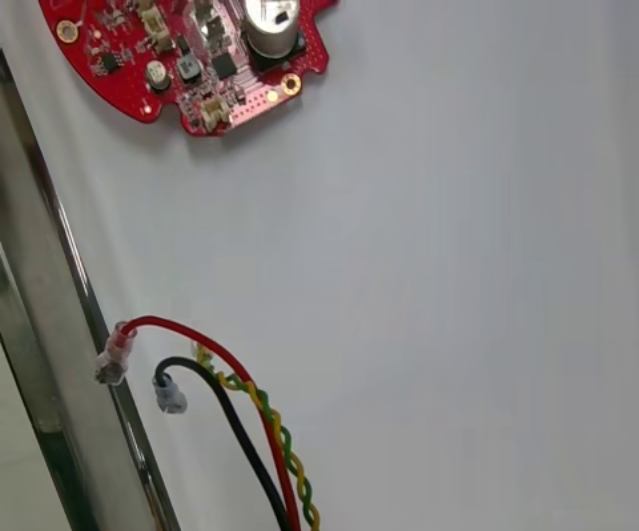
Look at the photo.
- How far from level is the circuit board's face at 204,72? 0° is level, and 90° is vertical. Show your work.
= Normal (right, down, forward): x=0.10, y=-0.10, z=-0.99
Up: x=-0.04, y=-0.02, z=-1.00
Result: 9 deg.
